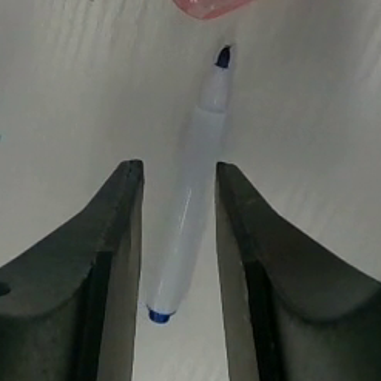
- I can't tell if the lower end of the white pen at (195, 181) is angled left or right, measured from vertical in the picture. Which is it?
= Left
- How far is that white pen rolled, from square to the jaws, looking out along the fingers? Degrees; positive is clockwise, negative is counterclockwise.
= 13
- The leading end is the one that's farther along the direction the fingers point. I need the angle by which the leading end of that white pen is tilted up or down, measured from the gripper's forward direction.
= Up by 60 degrees
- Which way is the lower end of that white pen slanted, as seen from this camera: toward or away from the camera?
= Away
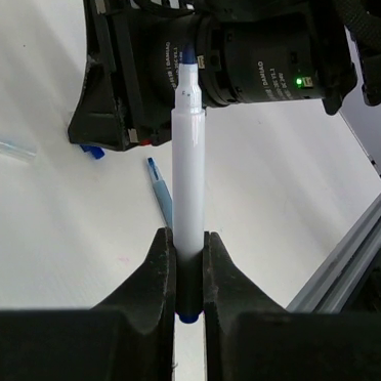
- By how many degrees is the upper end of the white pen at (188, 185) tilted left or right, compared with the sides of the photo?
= 0 degrees
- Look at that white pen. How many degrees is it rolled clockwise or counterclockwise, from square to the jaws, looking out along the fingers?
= 0 degrees
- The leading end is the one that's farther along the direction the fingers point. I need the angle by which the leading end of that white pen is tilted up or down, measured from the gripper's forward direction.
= Up by 58 degrees
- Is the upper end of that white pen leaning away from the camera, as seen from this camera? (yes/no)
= No
